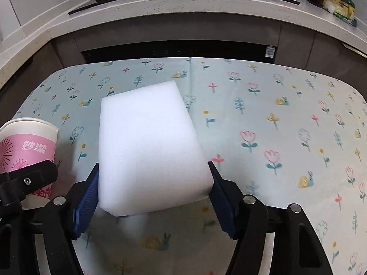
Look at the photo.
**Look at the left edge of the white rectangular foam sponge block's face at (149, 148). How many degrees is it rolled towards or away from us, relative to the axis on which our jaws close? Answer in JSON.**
{"direction": "away", "degrees": 10}

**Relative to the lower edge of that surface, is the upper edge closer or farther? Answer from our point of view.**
farther

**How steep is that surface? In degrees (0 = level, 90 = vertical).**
1°

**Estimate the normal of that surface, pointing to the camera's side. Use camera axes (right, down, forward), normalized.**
[-0.04, -0.57, -0.82]

